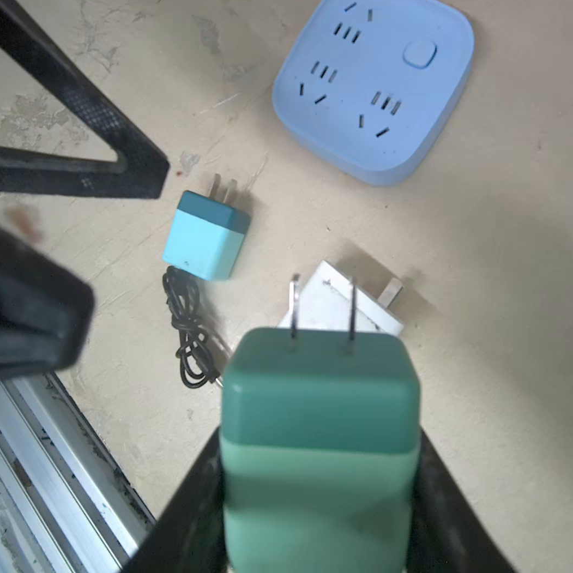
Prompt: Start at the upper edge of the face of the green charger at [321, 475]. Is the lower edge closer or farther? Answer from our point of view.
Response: Farther.

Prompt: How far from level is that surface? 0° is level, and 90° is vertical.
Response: 22 deg.

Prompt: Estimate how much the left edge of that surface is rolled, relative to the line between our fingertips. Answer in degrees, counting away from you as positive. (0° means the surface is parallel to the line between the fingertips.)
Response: 3

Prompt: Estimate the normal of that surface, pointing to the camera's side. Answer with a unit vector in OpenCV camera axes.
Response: (-0.12, 0.26, -0.96)

